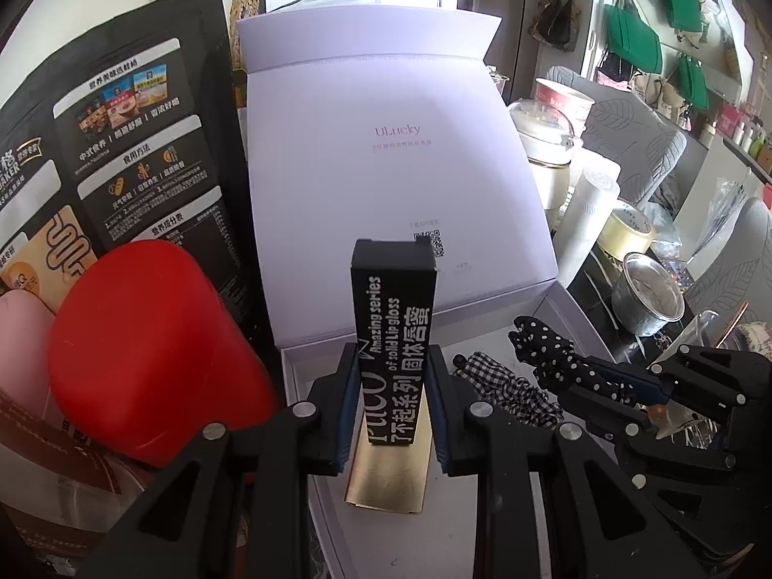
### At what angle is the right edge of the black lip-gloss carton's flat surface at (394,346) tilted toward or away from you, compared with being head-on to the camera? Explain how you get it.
Normal (right, down, forward): [-0.06, 0.57, -0.82]
Result: 3° toward me

